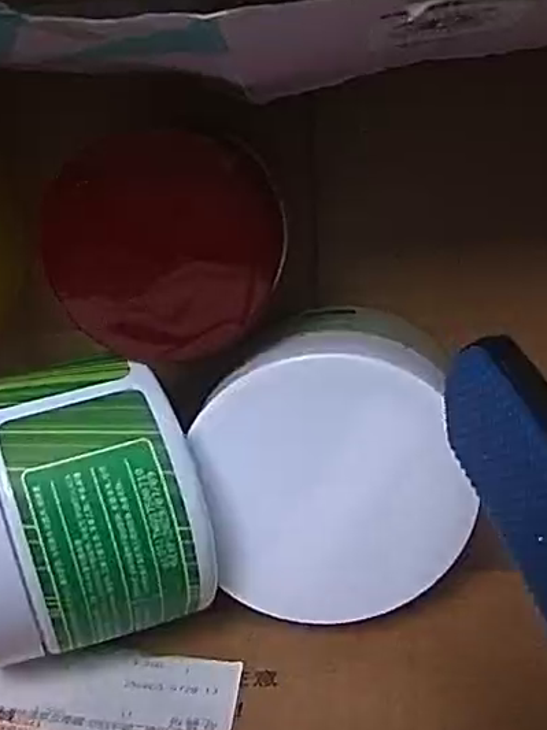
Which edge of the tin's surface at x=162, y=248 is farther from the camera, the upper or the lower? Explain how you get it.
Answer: Normal (right, down, forward): [-0.10, 0.28, -0.95]
Result: the lower edge
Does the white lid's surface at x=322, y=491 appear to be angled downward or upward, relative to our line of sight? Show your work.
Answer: Normal (right, down, forward): [-0.12, 0.28, -0.95]
Result: downward
